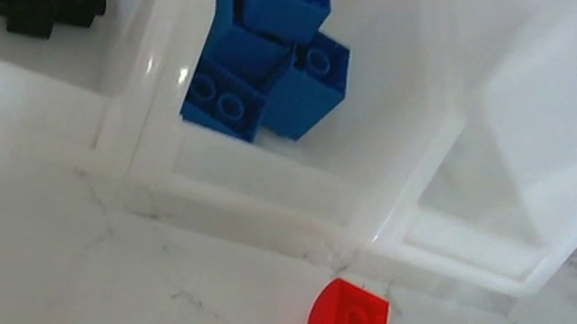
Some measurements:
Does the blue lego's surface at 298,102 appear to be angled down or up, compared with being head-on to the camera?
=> down
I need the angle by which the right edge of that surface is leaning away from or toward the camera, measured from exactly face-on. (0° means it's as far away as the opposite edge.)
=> 6° toward the camera
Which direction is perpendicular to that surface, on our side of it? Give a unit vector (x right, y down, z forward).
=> [-0.08, 0.79, -0.61]
